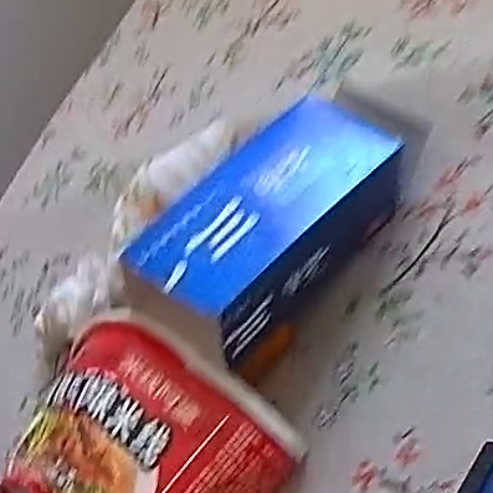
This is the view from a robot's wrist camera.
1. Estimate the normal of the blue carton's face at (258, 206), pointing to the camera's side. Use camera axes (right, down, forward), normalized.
(-0.21, -0.66, -0.72)
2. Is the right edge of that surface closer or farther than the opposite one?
closer
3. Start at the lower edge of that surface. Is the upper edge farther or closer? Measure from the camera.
farther
